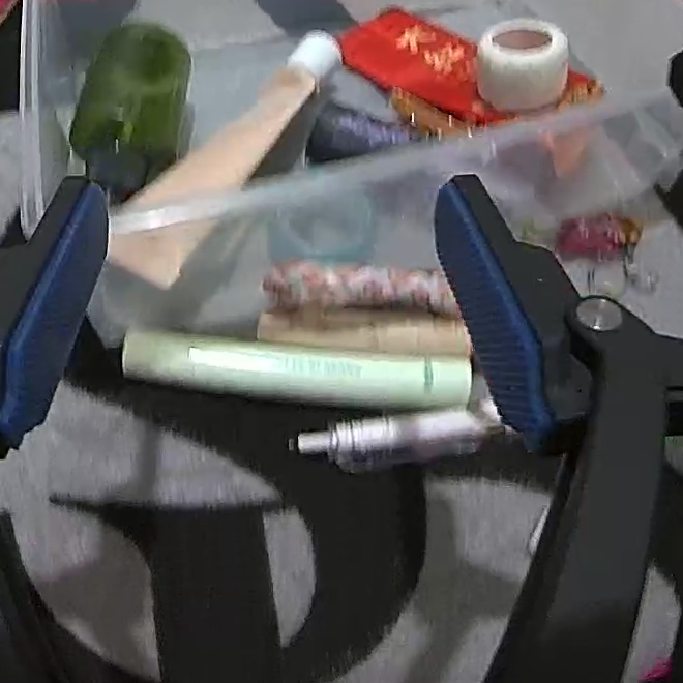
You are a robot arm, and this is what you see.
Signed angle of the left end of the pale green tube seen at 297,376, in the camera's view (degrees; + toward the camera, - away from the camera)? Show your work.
Ends: left 122,350; right 473,384
Axis, right to left (right, down, forward): (-0.99, -0.09, -0.09)
Result: 2
